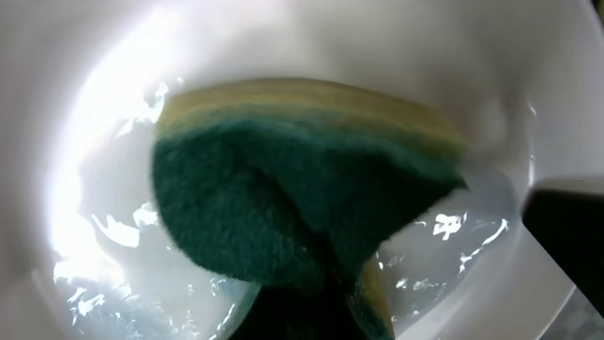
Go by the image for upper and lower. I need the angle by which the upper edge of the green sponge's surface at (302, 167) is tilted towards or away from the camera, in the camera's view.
Towards the camera by 10°
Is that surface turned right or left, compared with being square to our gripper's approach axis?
Right
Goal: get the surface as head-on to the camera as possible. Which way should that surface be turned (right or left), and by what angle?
Turn it left by 9°
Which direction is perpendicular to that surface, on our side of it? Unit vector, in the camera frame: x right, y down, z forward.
[0.15, 0.18, -0.97]
